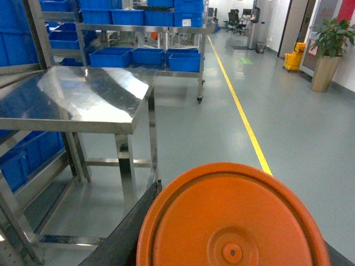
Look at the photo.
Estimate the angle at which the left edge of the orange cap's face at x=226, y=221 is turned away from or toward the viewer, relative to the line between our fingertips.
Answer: Away by 4°
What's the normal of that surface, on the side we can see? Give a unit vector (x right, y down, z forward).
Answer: [-0.09, -0.30, -0.95]
